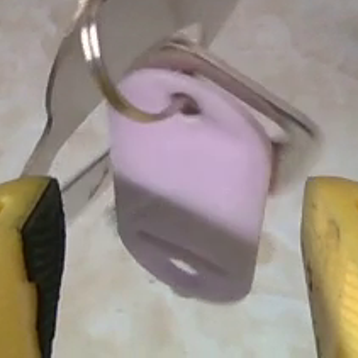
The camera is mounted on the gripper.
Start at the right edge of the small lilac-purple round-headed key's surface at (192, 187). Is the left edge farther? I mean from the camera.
Yes.
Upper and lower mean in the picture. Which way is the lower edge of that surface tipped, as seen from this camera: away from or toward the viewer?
Away.
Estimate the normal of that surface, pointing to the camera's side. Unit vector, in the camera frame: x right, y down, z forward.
(-0.46, 0.24, -0.86)
